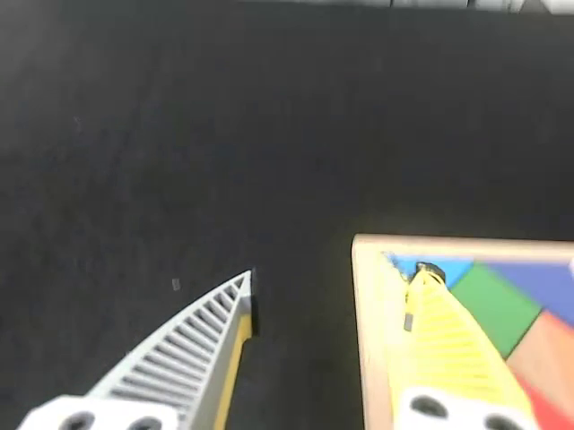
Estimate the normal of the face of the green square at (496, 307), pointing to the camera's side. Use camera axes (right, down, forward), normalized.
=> x=0.02, y=-0.56, z=-0.83
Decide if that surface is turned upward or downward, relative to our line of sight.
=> upward
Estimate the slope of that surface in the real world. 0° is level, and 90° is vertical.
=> 1°
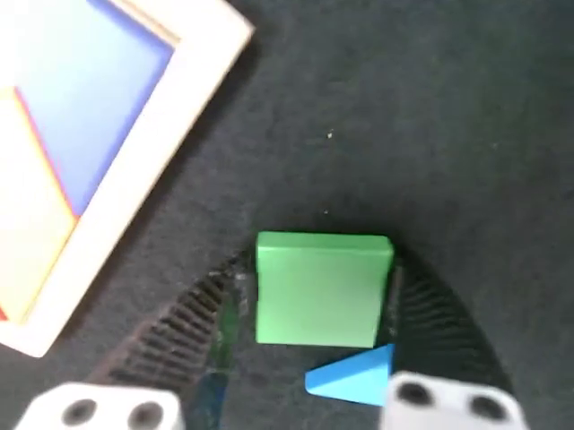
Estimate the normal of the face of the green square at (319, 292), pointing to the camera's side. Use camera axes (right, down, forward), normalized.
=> x=-0.03, y=0.52, z=-0.86
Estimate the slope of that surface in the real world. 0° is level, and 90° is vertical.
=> 2°
